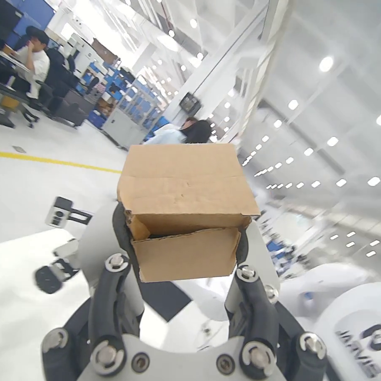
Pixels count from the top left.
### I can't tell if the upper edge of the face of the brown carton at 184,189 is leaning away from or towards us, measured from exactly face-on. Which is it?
away

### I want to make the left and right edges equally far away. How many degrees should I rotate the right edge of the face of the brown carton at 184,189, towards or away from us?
turn it 1 deg towards us

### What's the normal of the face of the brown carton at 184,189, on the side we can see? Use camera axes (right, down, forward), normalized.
[0.03, -0.76, -0.65]

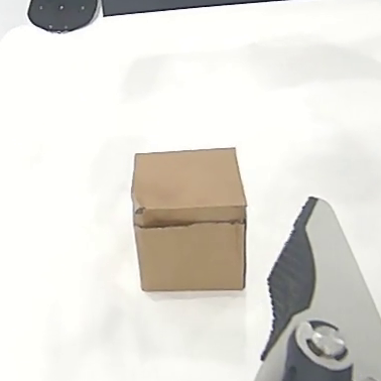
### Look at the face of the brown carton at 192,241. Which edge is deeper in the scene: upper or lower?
lower

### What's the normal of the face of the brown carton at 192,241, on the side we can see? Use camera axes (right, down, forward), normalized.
[0.04, 0.65, -0.76]

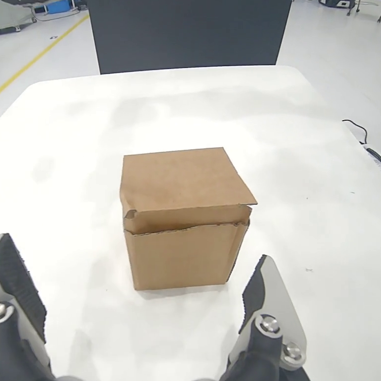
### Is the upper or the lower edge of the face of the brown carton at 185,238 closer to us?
upper

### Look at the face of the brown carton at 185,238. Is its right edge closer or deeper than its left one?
deeper

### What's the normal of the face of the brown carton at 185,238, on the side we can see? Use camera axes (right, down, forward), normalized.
[0.20, 0.60, -0.78]

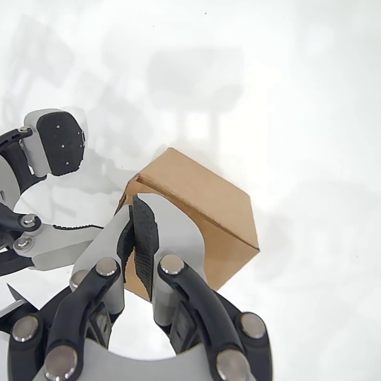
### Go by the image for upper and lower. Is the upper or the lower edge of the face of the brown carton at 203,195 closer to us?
lower

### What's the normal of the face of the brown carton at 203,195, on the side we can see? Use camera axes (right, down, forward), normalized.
[0.52, -0.77, -0.38]

